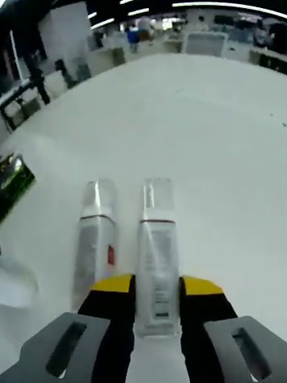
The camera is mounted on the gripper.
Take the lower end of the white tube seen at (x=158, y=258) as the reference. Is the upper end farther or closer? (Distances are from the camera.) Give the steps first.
Ends: upper (x=158, y=178); lower (x=158, y=337)
Axis, lower to upper (right, down, forward): (0.06, -0.76, 0.64)
Result: Farther
